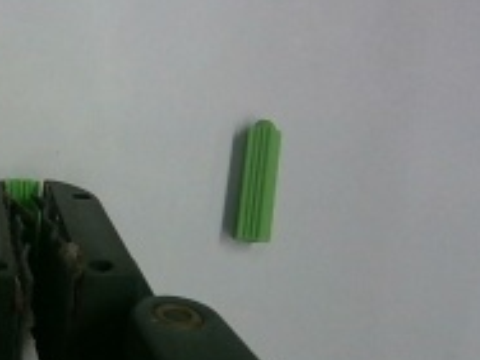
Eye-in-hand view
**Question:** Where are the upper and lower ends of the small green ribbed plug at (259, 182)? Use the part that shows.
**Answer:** (265, 121) and (252, 242)

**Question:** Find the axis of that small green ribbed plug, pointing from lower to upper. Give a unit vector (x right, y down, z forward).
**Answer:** x=0.09, y=-0.98, z=0.20

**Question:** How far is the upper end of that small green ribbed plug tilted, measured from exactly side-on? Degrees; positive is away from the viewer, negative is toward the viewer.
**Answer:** 12

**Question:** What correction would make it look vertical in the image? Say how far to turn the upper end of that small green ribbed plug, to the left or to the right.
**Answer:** Turn it left by 6 deg.

